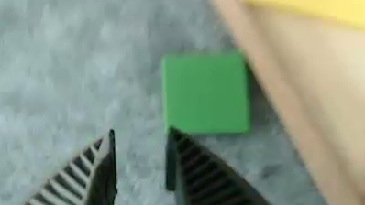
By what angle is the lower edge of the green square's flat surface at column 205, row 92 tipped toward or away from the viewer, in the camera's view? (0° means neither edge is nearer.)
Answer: Toward the viewer by 8 degrees.
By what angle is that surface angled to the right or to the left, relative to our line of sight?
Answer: To the left by 4 degrees.
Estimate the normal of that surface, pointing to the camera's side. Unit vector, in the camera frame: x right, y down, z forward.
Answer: [-0.12, -0.11, -0.99]
